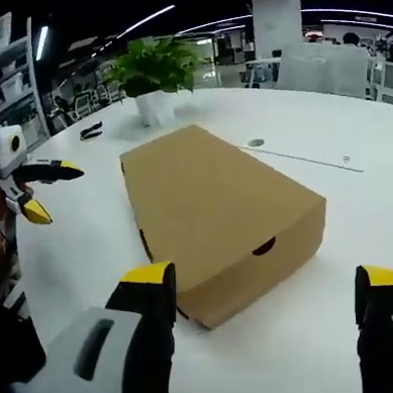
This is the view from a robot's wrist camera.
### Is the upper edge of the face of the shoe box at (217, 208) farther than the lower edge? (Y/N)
Y

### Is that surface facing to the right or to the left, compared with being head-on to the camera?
to the left

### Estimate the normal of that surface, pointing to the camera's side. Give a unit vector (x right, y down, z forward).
[-0.26, -0.77, -0.59]

